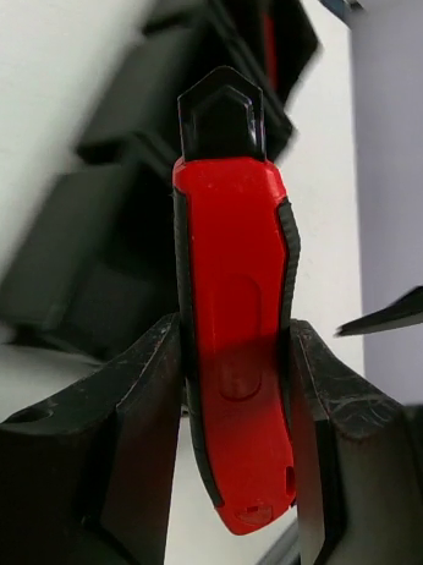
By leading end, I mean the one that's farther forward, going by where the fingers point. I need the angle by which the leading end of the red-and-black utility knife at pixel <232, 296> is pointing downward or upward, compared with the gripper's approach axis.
Up by 56 degrees.
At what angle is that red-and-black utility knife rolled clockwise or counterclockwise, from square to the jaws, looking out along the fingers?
CCW by 2 degrees.
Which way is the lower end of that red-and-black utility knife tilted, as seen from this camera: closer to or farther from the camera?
Farther.
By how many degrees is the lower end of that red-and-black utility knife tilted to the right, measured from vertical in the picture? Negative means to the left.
3
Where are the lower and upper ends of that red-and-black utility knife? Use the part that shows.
<245, 533> and <220, 67>
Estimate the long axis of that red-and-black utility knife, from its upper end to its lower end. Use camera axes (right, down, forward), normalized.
x=0.06, y=0.95, z=0.30
